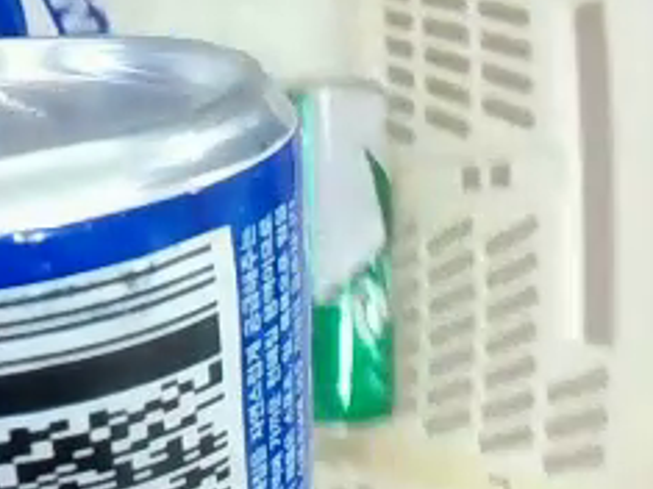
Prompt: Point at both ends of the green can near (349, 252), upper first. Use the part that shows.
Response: (336, 81) and (356, 423)

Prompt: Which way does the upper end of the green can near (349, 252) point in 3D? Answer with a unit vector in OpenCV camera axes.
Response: (-0.06, -1.00, -0.01)

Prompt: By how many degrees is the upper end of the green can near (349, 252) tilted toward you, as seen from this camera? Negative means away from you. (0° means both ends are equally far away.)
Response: 1

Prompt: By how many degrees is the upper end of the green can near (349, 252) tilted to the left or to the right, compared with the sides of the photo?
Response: 3 degrees to the left.

